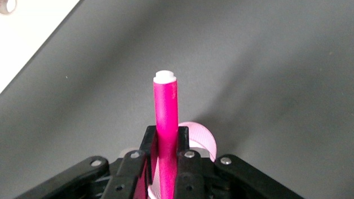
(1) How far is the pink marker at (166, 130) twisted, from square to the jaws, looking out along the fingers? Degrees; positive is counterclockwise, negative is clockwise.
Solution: 1
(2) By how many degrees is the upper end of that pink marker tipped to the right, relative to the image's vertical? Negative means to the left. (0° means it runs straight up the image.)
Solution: -3
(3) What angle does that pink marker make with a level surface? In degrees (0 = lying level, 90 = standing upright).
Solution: 12 deg
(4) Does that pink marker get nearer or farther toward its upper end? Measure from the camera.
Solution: nearer
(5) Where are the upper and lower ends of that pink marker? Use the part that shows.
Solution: (163, 70) and (170, 198)
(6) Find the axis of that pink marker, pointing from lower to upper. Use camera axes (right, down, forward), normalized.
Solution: (-0.04, -0.95, -0.31)
